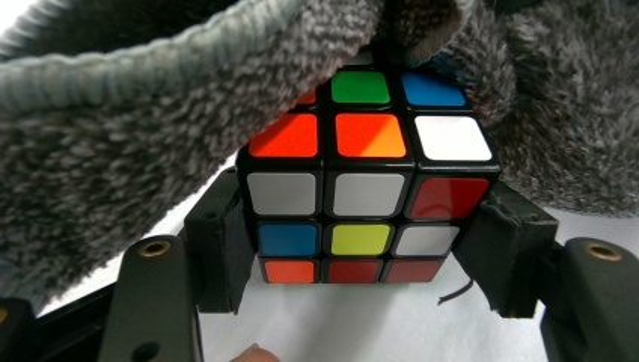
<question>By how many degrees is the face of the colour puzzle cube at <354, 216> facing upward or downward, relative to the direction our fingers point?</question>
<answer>downward by 29 degrees</answer>
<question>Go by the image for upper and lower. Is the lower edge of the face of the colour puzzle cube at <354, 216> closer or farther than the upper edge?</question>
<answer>farther</answer>
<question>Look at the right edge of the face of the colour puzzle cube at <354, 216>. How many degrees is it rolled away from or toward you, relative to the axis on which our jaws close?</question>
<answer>0 degrees</answer>
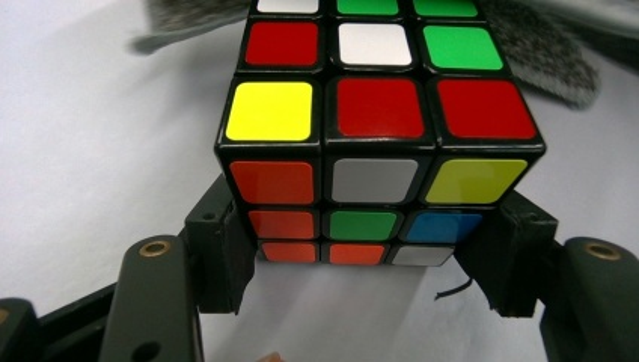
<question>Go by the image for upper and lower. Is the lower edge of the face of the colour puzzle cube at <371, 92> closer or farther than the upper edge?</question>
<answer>closer</answer>
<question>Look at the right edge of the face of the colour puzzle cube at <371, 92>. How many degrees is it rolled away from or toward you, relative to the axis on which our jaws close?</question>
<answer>0 degrees</answer>
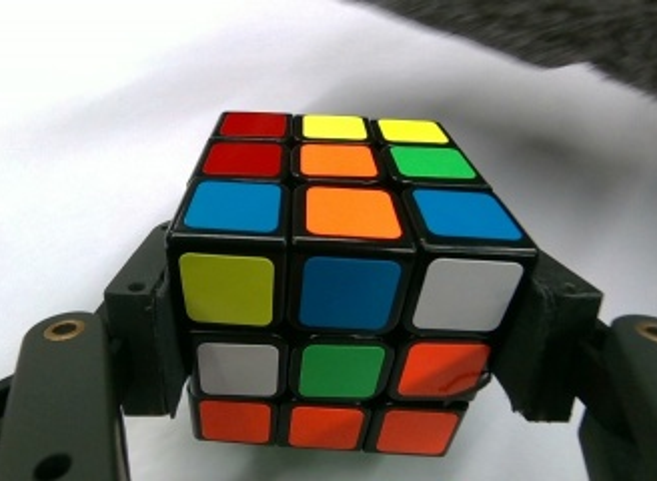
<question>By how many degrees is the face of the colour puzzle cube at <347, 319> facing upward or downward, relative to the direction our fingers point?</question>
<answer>downward by 14 degrees</answer>
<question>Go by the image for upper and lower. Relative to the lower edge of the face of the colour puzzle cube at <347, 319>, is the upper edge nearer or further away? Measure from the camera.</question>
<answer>nearer</answer>
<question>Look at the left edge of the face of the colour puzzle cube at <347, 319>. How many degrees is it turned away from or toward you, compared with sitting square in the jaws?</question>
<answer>away from me by 1 degree</answer>
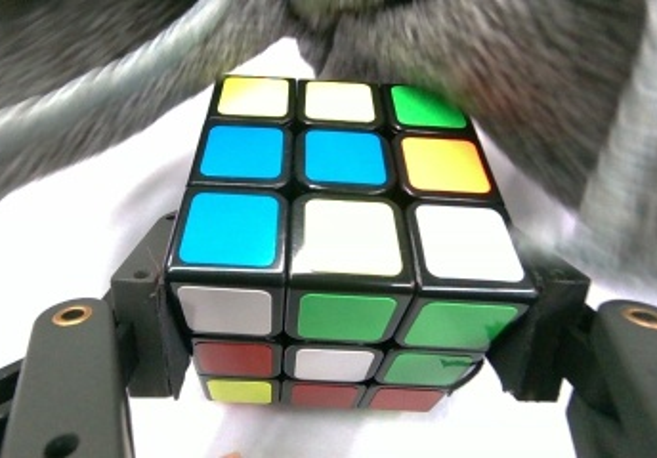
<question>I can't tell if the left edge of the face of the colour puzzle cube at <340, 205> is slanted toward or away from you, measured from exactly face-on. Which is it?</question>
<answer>toward me</answer>
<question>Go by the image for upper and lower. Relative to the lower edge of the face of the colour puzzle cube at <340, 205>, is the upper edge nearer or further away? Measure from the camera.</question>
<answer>further away</answer>
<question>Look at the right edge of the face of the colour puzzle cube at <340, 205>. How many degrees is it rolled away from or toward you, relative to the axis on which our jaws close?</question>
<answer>away from me by 3 degrees</answer>
